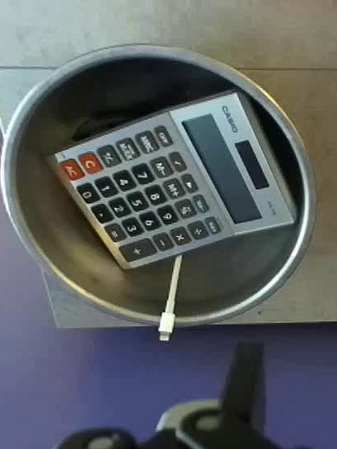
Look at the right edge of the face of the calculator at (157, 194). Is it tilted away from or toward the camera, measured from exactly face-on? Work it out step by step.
Normal (right, down, forward): x=-0.21, y=0.51, z=-0.83
Result: toward the camera
